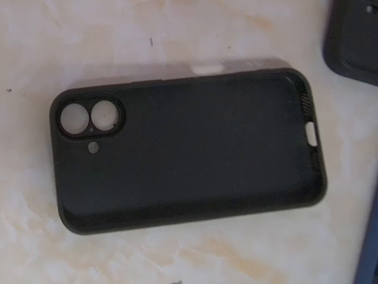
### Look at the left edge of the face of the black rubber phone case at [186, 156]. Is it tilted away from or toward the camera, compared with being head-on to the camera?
toward

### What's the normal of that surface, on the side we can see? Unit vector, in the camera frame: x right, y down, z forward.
x=0.44, y=-0.08, z=-0.90

